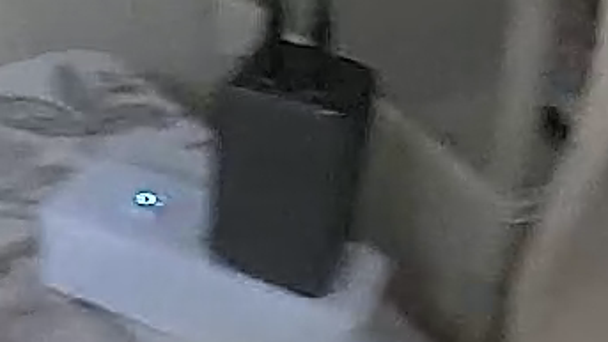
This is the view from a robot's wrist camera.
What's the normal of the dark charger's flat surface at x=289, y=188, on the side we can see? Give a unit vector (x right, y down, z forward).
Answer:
x=-0.24, y=0.49, z=-0.84
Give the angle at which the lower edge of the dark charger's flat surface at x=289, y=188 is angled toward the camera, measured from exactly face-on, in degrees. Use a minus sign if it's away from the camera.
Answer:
-31
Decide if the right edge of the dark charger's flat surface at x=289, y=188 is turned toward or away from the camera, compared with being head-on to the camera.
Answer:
toward
